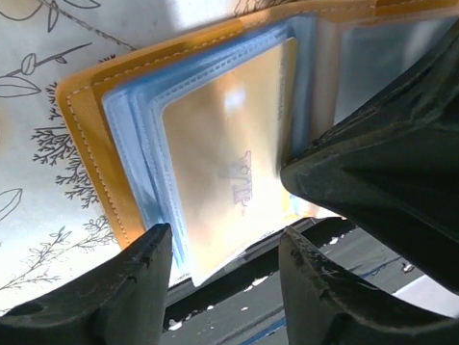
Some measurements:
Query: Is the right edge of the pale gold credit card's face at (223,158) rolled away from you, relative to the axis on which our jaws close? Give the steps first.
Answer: Normal (right, down, forward): (0.54, 0.51, -0.67)
Line between the fingertips: (1.00, 0.00, 0.00)
Result: yes
